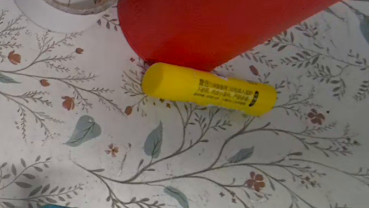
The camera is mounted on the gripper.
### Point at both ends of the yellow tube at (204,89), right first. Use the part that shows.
(274,103) and (143,77)

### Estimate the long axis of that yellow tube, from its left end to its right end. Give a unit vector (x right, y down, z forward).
(0.76, 0.21, 0.61)

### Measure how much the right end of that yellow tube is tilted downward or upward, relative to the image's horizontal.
Down by 11°

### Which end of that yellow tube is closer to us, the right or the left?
Left

